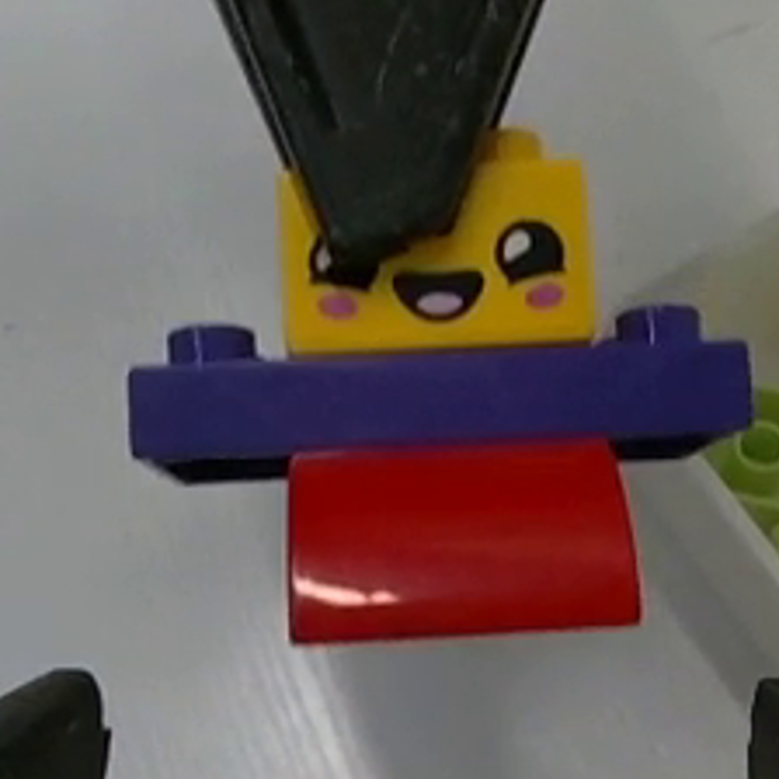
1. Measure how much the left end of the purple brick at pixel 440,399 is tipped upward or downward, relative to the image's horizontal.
Downward by 3°
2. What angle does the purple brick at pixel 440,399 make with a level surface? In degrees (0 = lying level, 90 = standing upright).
4°
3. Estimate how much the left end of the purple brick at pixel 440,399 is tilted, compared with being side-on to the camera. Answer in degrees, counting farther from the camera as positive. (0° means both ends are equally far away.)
-6
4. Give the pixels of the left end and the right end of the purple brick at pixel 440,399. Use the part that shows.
129,418 and 750,380
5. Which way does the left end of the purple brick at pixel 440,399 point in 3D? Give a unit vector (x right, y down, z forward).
[-1.00, 0.06, -0.06]
